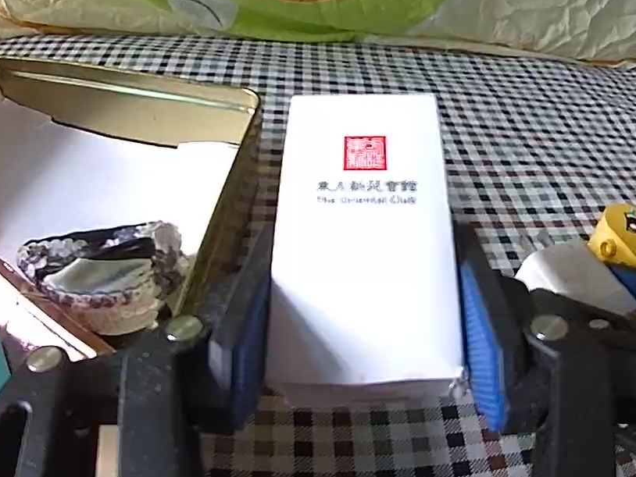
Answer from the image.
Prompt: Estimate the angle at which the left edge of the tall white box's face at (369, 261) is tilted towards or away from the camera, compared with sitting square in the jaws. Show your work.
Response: Normal (right, down, forward): x=-0.09, y=-0.40, z=-0.91
Line between the fingertips: x=1.00, y=0.02, z=-0.08
Result: Away by 1°.

